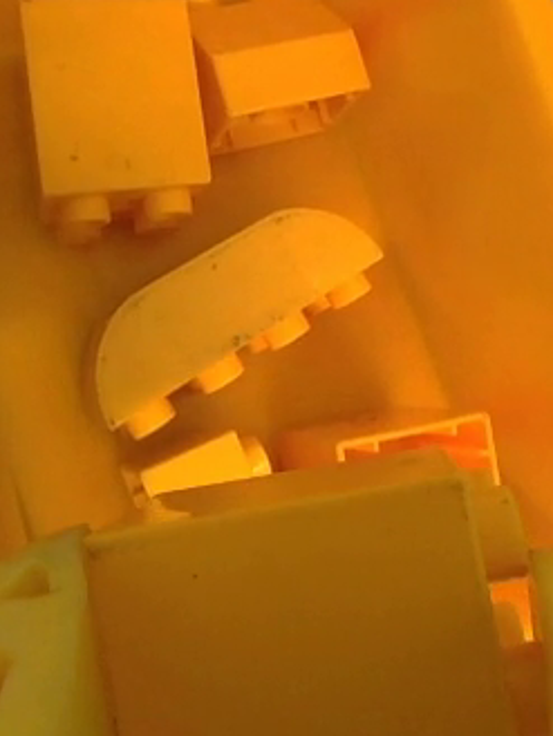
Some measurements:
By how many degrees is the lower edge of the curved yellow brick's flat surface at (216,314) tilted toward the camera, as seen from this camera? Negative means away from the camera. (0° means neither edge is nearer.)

4

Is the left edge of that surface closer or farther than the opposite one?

Closer.

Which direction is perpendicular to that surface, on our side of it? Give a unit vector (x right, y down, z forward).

(0.28, -0.02, -0.96)

